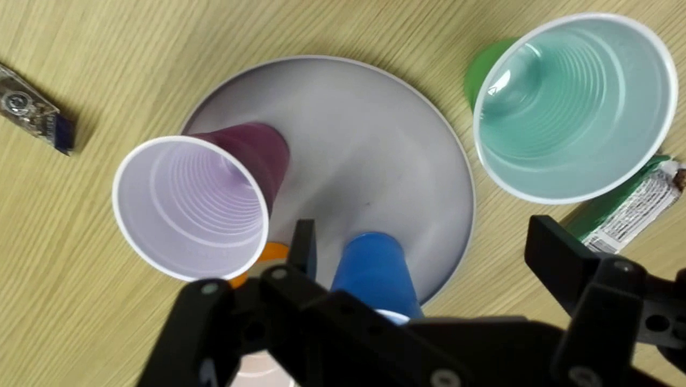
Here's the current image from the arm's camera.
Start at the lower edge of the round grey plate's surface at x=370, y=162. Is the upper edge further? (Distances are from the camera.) No.
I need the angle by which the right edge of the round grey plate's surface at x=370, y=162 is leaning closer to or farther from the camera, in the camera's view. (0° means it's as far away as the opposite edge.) 2 degrees closer to the camera.
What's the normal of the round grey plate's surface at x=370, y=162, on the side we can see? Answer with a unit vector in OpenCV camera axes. [-0.09, 0.38, -0.92]
